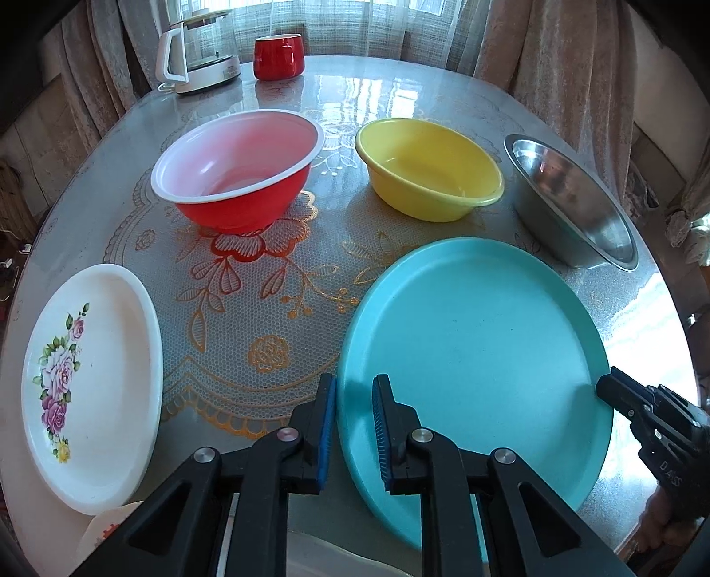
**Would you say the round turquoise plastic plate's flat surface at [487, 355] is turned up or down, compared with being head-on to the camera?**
up

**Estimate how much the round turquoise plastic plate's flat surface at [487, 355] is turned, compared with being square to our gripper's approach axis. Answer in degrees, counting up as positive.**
40

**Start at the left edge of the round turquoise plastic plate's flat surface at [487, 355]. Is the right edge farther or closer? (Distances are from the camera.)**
farther

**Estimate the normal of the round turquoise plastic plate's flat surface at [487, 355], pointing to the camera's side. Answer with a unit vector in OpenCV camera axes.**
[0.09, -0.49, -0.87]

